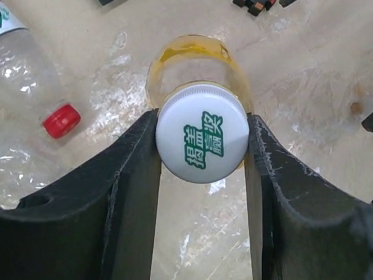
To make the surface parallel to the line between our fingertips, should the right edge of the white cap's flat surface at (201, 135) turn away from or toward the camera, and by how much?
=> turn it 3° toward the camera
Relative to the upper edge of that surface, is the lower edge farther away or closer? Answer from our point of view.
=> farther away
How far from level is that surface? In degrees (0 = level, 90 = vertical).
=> 22°
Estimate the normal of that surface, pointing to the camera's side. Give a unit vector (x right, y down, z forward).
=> x=-0.02, y=0.25, z=-0.97
